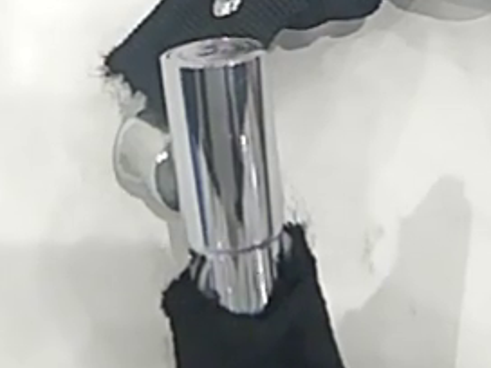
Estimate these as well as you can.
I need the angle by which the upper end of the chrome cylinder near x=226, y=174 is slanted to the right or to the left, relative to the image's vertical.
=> left by 10°
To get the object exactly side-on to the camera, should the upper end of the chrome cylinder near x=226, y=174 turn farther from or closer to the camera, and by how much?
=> turn it farther from the camera by 15°
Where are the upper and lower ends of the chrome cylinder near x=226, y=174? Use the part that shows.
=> x=203, y=40 and x=250, y=313
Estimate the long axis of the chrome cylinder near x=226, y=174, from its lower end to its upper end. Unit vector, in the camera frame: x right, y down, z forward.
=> x=-0.16, y=-0.95, z=-0.26
